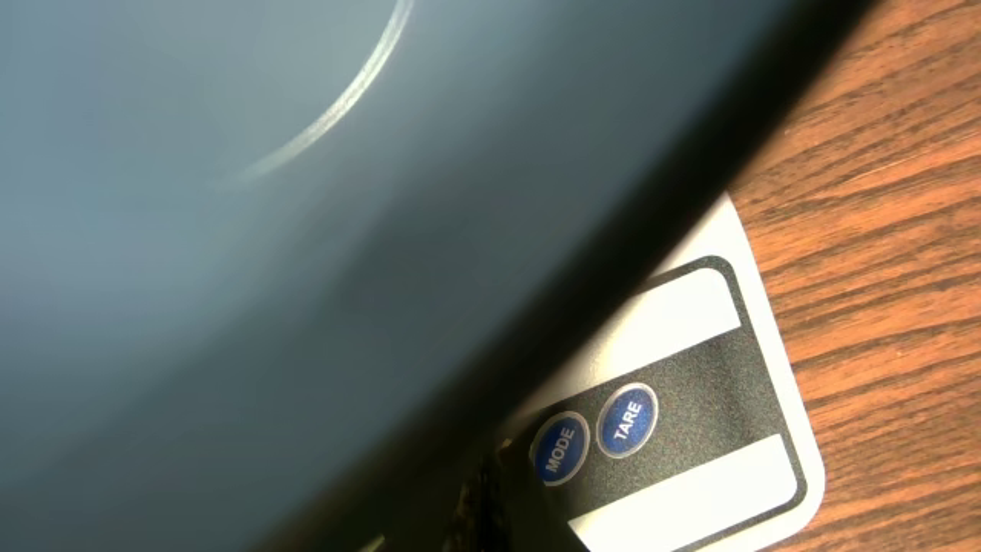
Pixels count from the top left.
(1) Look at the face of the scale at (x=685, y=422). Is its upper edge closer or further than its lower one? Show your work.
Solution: Normal (right, down, forward): [0.02, 0.11, -0.99]
Result: closer
